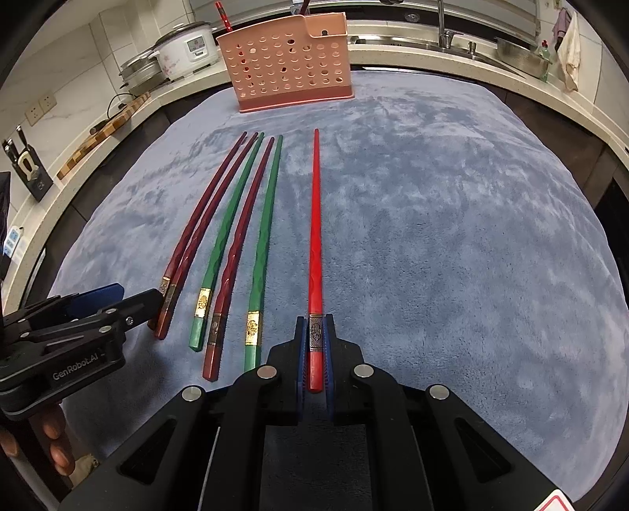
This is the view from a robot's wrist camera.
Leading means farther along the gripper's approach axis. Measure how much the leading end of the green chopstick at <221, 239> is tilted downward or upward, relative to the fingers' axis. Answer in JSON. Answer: {"direction": "up", "degrees": 42}
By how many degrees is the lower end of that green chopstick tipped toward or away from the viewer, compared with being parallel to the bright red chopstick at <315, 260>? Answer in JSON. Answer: {"direction": "away", "degrees": 2}
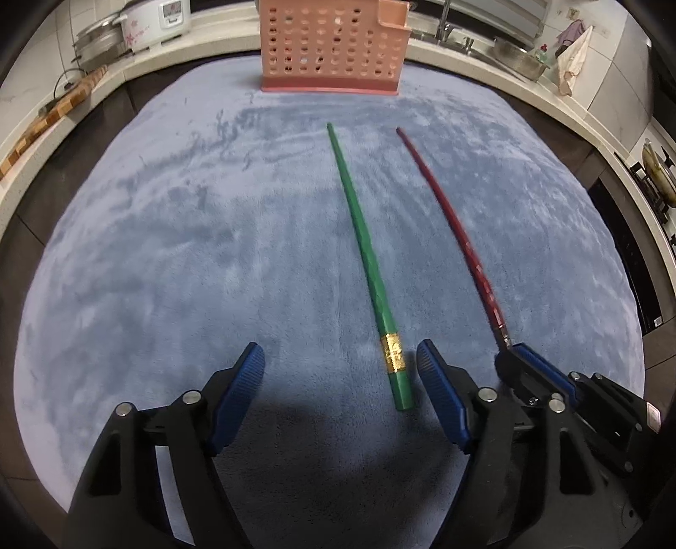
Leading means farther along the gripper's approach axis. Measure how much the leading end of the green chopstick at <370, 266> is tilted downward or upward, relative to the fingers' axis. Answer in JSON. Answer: {"direction": "up", "degrees": 47}
